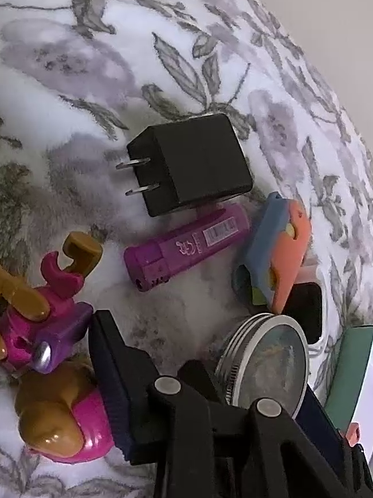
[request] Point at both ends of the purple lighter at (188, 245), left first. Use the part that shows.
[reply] (129, 275) and (246, 214)
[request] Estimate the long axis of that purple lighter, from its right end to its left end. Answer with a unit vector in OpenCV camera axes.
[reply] [-0.69, 0.35, -0.63]
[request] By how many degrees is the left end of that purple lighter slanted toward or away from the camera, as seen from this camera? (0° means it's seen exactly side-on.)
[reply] 41 deg toward the camera
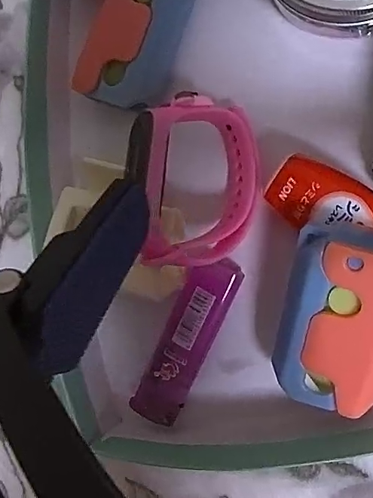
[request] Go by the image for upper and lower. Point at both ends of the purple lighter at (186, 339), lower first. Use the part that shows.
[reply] (150, 421) and (224, 256)
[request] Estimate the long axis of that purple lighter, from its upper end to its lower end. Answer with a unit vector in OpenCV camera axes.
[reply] [-0.41, 0.88, 0.23]
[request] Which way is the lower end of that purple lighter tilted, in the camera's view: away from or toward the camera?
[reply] away from the camera
